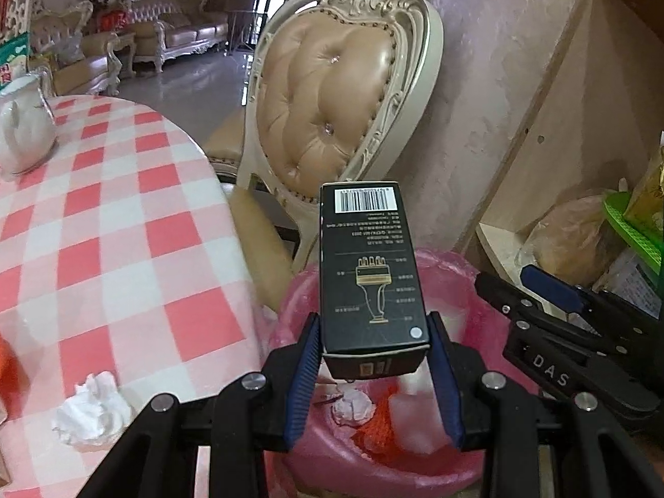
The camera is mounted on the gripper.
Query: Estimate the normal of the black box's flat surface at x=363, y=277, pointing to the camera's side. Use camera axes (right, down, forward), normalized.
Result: [-0.03, -0.54, -0.84]
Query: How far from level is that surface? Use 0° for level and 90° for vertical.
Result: 19 degrees
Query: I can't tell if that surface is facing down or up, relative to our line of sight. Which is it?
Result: up
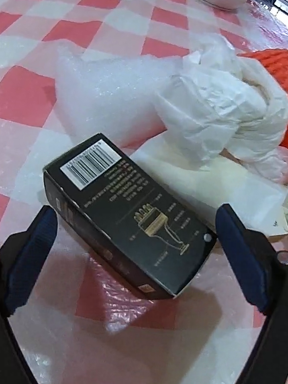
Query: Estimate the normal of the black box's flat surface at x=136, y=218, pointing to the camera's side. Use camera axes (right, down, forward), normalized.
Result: [0.22, -0.41, -0.89]
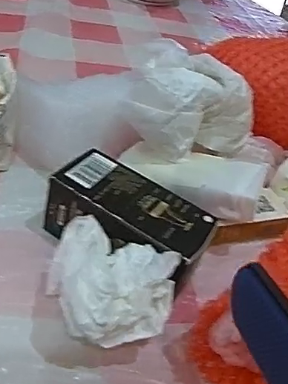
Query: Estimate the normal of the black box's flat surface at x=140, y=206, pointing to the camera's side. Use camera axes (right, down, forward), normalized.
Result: [0.24, -0.73, -0.64]
